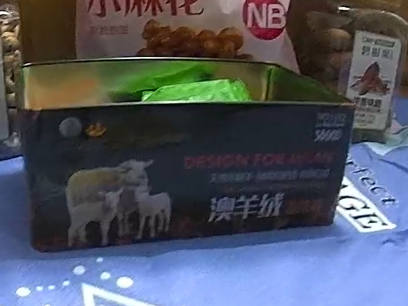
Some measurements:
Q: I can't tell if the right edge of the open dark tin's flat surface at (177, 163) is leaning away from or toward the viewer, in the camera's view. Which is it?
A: Away.
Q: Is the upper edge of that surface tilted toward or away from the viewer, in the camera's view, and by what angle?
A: Toward by 24 degrees.
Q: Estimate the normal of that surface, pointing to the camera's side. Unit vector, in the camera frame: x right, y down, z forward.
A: [0.35, 0.37, -0.86]
